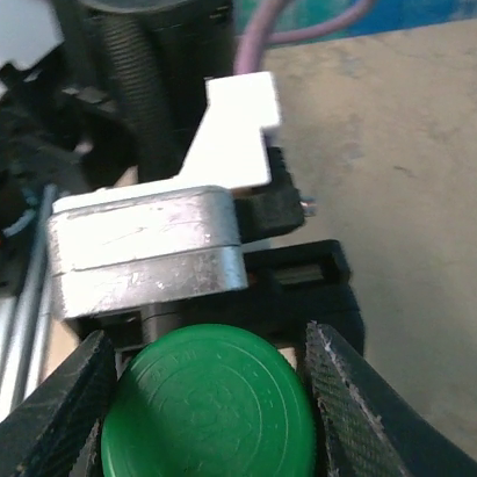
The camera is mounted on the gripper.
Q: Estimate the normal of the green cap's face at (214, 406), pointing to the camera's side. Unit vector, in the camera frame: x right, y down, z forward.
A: (0.02, -0.48, -0.88)
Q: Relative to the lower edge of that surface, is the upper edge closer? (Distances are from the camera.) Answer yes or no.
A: no
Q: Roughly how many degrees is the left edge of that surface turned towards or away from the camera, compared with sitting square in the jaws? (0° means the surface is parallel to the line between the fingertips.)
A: 1° away from the camera
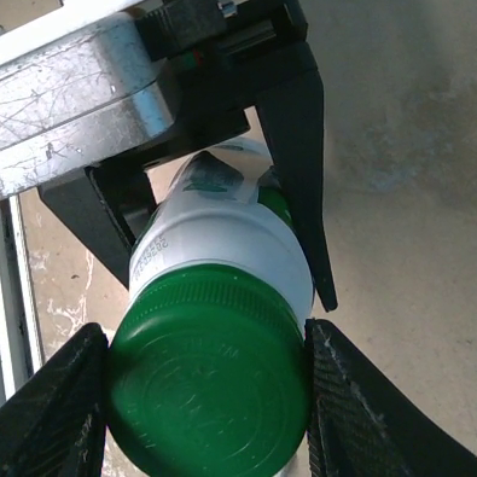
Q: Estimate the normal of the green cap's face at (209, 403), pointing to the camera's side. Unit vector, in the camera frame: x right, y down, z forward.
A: (0.03, 0.26, -0.97)
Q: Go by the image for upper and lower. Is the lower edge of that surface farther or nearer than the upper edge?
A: farther
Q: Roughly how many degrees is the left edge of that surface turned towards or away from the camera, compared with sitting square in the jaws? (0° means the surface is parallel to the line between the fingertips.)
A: 2° away from the camera
